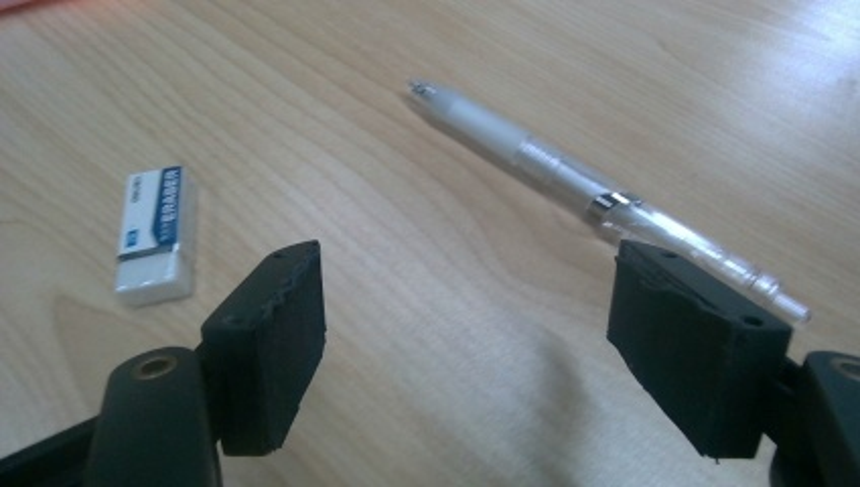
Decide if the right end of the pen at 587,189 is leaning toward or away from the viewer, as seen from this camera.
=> Toward
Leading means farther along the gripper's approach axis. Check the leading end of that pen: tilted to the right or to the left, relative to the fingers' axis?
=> Left
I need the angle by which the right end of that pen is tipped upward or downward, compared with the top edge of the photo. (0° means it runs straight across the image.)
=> 30 degrees down
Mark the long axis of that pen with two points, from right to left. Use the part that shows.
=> 809,318 and 408,86
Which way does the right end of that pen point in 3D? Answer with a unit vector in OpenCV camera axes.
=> [0.77, 0.55, -0.33]
